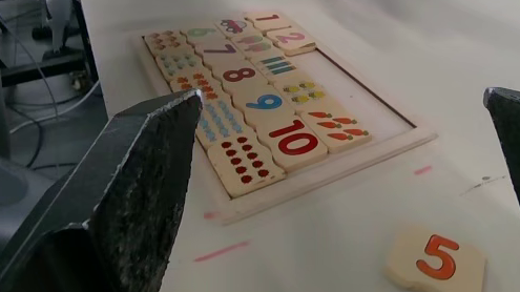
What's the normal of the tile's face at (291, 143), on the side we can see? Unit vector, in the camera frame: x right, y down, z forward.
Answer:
(-0.01, -0.74, -0.67)
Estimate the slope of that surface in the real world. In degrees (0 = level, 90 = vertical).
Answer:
1°
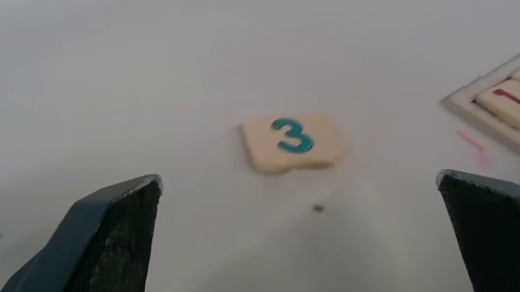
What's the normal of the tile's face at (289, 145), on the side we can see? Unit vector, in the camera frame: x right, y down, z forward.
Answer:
(0.10, -0.73, -0.68)
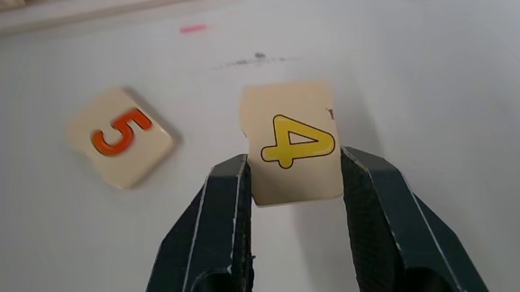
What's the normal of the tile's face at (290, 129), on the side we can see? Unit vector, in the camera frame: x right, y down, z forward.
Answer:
(0.01, -0.33, -0.94)
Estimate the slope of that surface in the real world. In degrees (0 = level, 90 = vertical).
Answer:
2°
